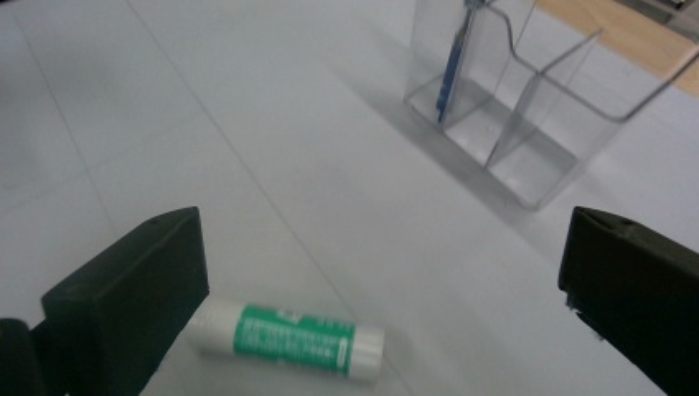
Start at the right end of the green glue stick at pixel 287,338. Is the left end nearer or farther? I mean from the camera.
farther
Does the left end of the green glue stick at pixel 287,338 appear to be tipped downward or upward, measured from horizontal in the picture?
upward
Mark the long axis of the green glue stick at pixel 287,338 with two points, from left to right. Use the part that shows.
188,320 and 381,355
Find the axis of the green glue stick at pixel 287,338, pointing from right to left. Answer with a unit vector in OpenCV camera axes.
x=-0.99, y=-0.13, z=0.10
